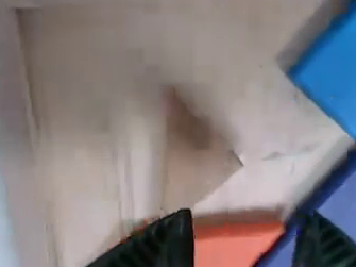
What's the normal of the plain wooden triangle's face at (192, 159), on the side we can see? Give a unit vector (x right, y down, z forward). (0.06, 0.22, -0.97)
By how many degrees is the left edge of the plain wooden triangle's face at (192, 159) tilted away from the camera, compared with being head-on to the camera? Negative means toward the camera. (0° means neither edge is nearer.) -5
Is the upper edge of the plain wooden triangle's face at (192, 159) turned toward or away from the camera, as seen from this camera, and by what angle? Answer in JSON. {"direction": "toward", "degrees": 16}
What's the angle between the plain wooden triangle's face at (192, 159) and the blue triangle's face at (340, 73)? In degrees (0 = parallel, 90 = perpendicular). 2 deg
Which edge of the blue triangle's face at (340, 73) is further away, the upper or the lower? lower
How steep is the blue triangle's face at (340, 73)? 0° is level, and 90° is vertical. 1 deg
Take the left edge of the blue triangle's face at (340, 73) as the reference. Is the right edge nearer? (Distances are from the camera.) no
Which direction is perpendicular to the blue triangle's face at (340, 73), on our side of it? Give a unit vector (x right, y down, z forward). (0.08, 0.25, -0.97)
